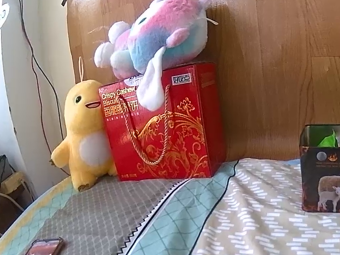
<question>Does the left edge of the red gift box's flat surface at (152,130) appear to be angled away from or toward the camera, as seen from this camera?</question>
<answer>Away</answer>
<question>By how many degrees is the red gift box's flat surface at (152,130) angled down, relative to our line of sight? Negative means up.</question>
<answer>18</answer>
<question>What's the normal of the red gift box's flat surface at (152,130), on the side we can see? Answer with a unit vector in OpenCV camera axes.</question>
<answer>[-0.43, 0.26, -0.87]</answer>
